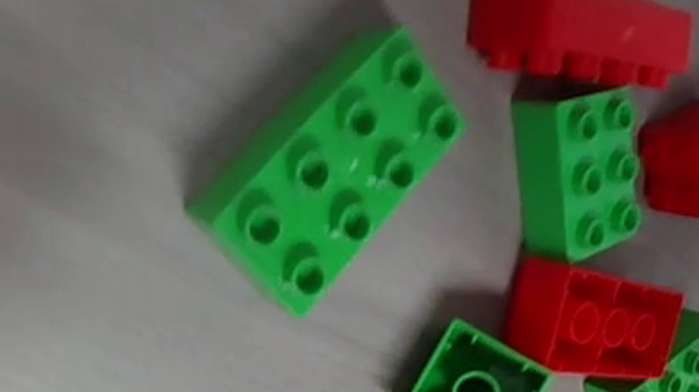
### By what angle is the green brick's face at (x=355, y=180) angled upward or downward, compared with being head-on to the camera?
Down by 7°.

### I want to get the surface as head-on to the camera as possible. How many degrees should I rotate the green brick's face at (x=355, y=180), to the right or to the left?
Turn it left by 30°.

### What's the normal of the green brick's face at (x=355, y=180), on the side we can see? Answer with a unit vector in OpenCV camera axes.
(0.50, 0.12, -0.86)

